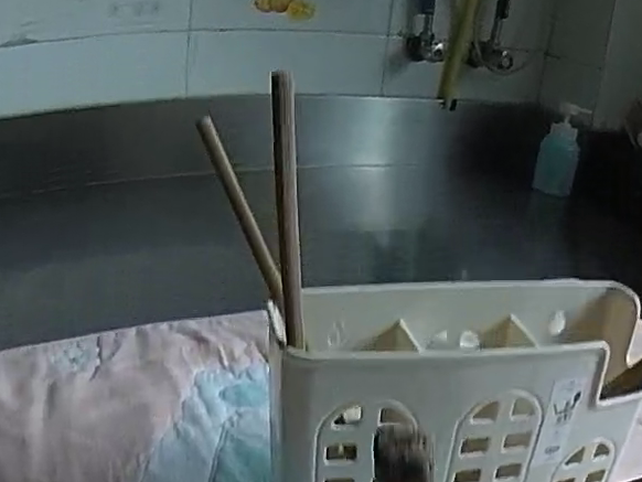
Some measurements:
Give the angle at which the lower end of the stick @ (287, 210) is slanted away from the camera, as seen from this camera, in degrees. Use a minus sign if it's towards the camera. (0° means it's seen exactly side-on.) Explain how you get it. Ends: lower (295, 349); upper (283, 71)
Axis, upper to lower (right, down, forward): [0.03, 0.89, 0.45]
Result: 25
